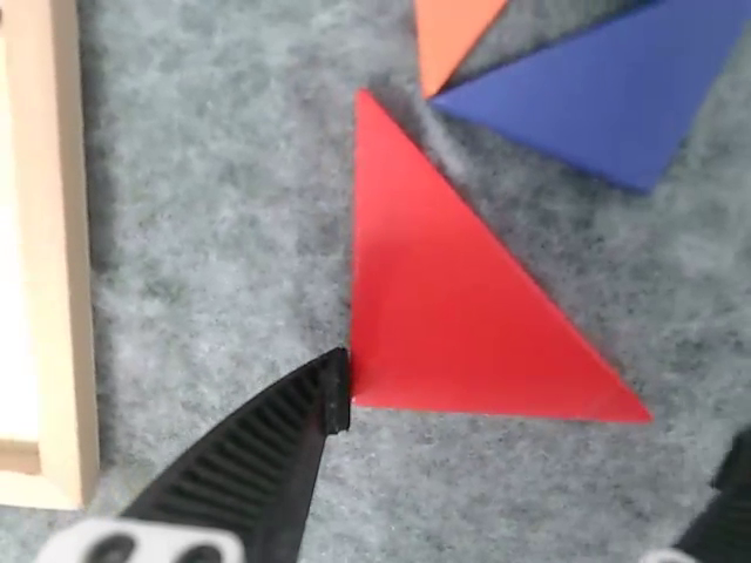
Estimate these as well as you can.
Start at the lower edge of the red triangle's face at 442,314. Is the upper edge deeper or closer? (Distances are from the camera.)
Closer.
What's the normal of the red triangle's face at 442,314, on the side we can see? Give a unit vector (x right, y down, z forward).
[-0.09, 0.29, -0.95]
